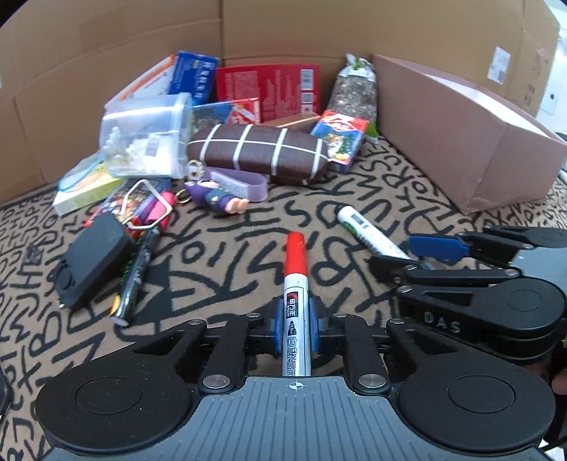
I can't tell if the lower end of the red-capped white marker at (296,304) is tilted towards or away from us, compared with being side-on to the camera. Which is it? Towards
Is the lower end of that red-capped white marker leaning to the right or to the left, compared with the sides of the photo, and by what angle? 0 deg
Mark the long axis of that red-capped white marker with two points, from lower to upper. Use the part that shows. (297,376) and (296,232)
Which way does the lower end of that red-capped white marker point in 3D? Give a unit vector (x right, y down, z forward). [-0.04, 0.50, -0.87]
